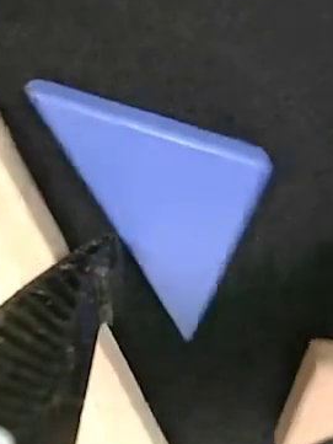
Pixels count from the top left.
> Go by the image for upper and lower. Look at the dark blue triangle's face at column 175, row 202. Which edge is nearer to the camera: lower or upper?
Upper
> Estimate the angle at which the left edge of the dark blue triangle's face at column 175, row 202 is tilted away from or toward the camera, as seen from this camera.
3 deg away
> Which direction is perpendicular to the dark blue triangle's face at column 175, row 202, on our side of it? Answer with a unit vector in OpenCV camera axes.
x=-0.05, y=0.50, z=-0.86
